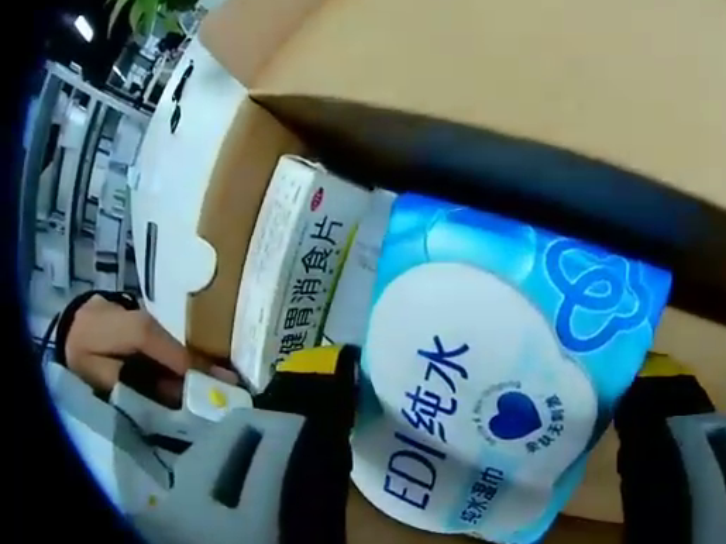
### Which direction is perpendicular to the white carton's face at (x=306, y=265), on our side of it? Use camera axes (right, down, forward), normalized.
(0.68, 0.44, -0.59)

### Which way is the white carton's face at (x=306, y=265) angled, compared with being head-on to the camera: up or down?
Down.

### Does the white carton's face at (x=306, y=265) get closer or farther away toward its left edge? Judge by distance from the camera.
Closer.

